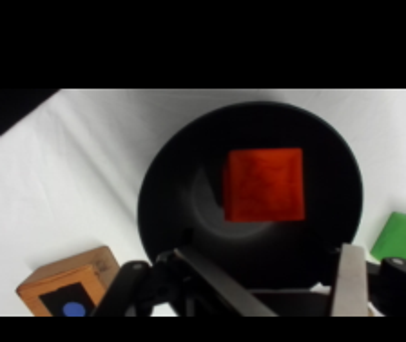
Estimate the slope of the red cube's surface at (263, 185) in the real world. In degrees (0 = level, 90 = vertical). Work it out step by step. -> Normal (right, down, forward): (-0.01, -0.02, -1.00)
Up: (0.00, 0.16, -0.99)
Result: 10 degrees
